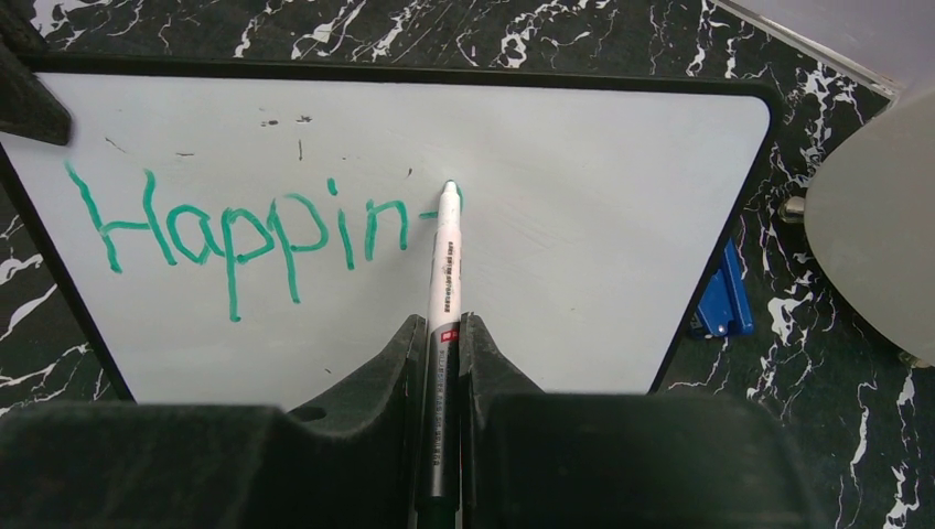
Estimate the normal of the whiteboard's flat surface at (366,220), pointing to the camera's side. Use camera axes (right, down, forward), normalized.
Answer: [0.15, 0.58, -0.80]
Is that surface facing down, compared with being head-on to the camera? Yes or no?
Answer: Yes.
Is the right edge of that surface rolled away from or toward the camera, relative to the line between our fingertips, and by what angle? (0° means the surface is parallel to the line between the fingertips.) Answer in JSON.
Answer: {"direction": "away", "degrees": 8}
